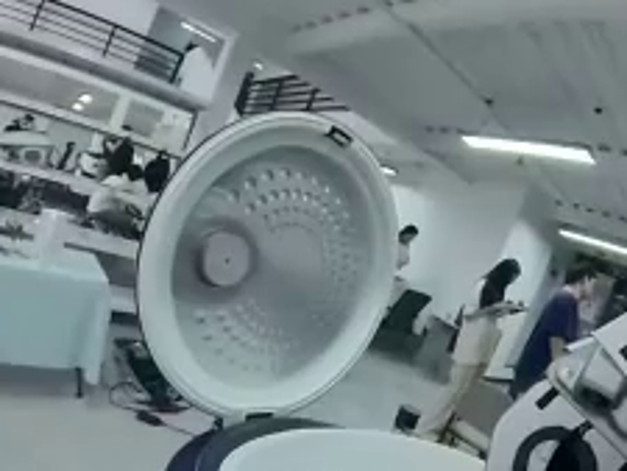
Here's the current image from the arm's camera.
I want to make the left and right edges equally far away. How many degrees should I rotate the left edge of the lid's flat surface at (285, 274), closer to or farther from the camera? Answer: Turn it 38° farther from the camera
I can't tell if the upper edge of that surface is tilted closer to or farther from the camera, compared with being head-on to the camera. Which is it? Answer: Closer
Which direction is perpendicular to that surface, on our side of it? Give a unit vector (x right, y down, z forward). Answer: [0.64, 0.19, -0.74]
